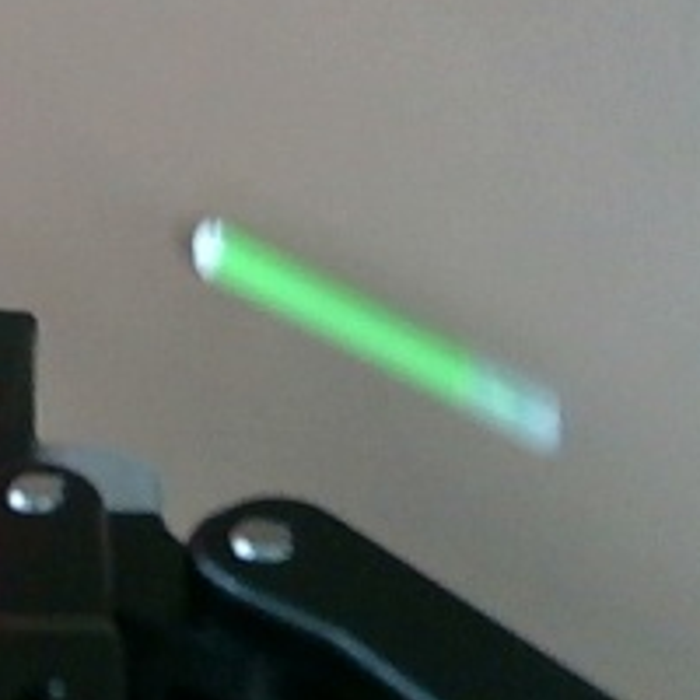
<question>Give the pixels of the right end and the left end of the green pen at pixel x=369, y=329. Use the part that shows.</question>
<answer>x=563, y=434 and x=193, y=234</answer>
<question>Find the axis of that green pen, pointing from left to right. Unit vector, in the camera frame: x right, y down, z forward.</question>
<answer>(0.83, 0.42, 0.37)</answer>
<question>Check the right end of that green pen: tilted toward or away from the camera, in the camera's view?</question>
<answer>away</answer>
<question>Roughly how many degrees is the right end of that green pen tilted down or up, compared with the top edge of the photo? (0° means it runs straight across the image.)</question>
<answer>28° down</answer>
